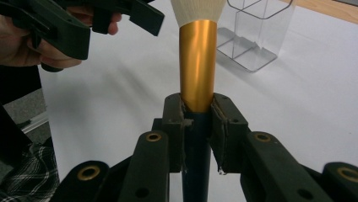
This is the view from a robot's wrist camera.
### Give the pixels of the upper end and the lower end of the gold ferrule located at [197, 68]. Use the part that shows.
[199, 20] and [196, 112]

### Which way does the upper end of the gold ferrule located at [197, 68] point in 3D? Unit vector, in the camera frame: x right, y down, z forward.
[0.02, -0.99, -0.10]

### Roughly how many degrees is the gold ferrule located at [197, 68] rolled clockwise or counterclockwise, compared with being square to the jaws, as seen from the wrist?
clockwise by 1 deg

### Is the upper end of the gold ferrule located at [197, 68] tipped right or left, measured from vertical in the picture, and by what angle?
right by 1 deg

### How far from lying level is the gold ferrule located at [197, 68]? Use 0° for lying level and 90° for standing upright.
43 deg

